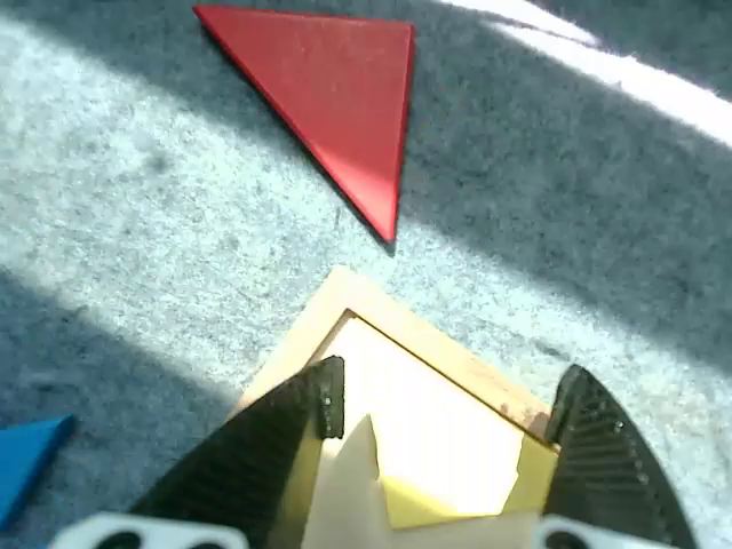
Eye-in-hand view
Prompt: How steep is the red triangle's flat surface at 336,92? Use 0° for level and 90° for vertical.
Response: 0 deg

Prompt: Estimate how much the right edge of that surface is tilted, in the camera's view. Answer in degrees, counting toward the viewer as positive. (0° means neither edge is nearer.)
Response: 6

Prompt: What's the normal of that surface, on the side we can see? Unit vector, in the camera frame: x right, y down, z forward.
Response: (-0.05, 0.03, -1.00)

